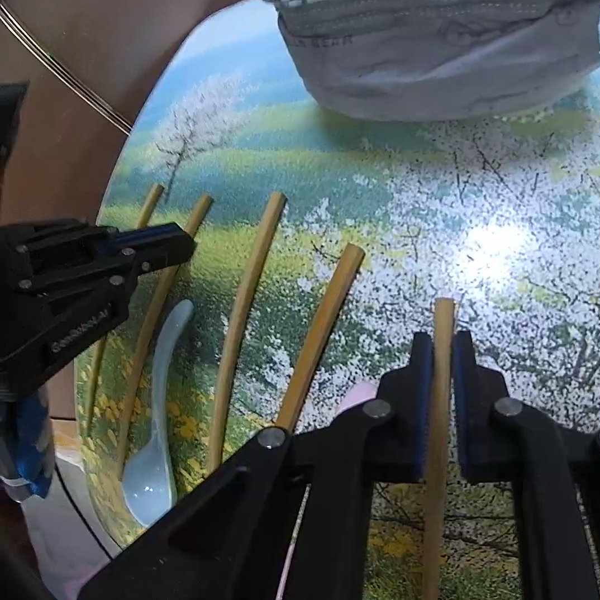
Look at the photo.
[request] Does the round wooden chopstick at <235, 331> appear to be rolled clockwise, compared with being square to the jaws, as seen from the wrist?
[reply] yep
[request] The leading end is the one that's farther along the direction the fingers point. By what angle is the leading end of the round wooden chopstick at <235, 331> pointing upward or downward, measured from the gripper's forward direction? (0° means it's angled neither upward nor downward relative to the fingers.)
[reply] up by 61°
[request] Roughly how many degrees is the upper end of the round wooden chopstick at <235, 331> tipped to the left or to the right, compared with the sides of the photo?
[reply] right by 14°
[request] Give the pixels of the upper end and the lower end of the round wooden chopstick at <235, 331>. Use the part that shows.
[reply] <280, 192> and <212, 474>
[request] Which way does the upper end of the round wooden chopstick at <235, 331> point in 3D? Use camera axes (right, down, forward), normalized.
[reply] x=0.30, y=-0.95, z=-0.02
